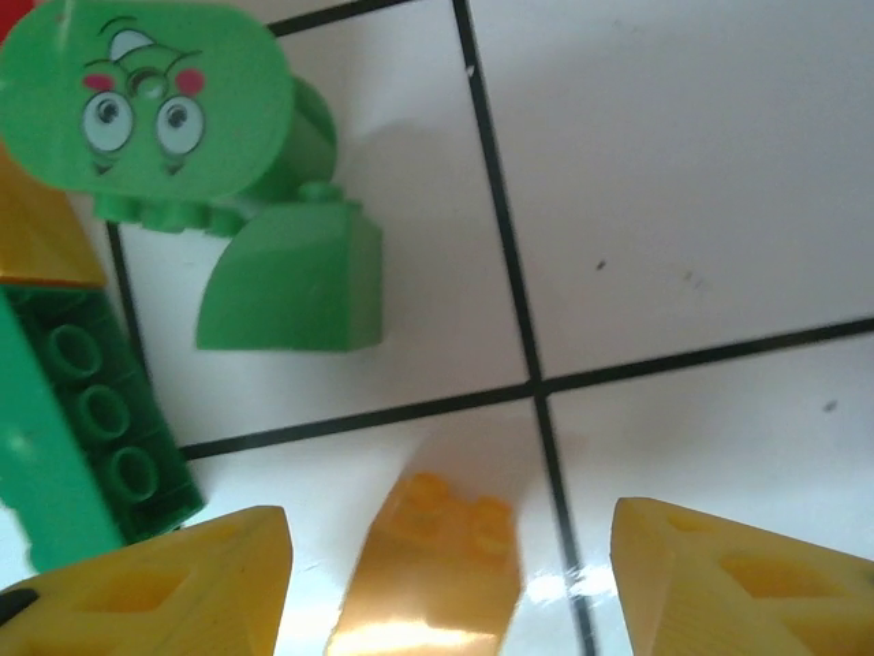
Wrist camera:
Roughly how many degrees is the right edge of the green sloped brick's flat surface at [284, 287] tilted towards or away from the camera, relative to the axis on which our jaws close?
2 degrees towards
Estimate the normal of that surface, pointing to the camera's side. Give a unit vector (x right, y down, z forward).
x=-0.05, y=0.03, z=-1.00
